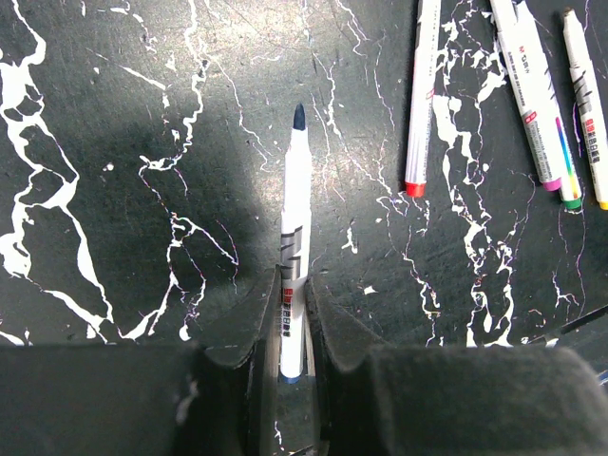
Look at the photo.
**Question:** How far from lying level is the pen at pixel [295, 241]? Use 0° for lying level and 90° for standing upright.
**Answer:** 17 degrees.

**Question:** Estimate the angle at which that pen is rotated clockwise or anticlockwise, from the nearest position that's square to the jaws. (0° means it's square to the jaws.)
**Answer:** 2 degrees clockwise.

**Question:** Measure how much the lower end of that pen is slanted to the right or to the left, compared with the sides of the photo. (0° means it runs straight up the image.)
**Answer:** 3 degrees to the left.

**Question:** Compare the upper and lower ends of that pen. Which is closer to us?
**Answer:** The upper end.

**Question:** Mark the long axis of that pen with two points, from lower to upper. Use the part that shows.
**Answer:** [289, 382] and [302, 104]

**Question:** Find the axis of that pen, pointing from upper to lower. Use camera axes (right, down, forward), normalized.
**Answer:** [-0.05, 0.82, 0.58]

